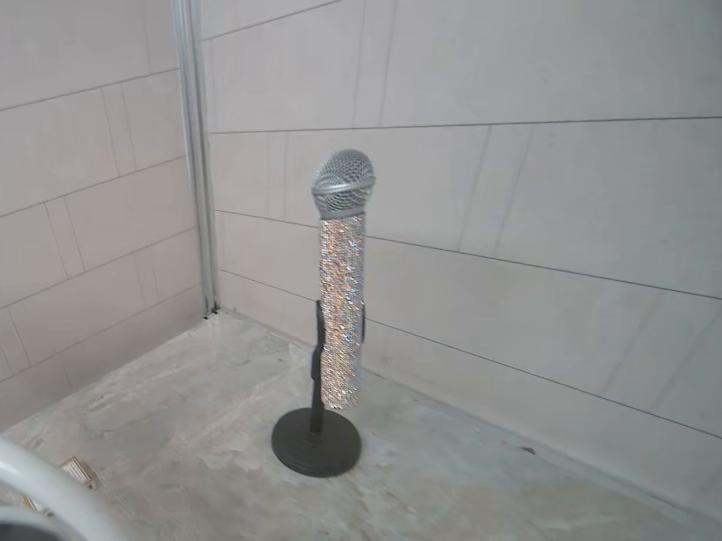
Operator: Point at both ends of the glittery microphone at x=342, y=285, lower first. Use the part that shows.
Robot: x=342, y=409 and x=343, y=149
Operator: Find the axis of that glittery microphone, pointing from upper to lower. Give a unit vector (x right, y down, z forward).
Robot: (0.03, 0.96, 0.28)
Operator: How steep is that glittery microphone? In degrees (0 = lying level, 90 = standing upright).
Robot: 81 deg
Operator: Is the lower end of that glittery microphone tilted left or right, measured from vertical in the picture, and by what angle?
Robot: 0 deg
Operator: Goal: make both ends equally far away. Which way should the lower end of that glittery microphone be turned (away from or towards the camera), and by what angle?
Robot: Turn it towards the camera by 19 deg
